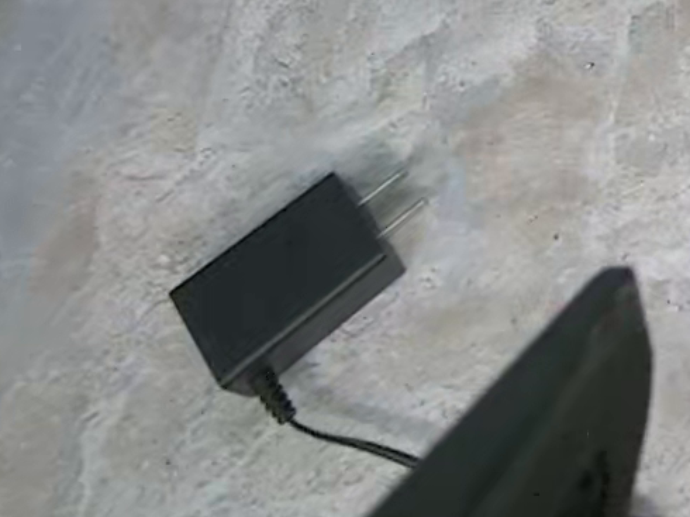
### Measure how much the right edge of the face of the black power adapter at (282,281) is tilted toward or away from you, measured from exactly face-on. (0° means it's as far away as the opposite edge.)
19 degrees toward me

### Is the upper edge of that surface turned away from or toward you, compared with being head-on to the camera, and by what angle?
13 degrees away from me

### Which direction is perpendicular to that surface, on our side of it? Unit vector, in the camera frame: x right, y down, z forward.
[-0.29, -0.22, -0.93]

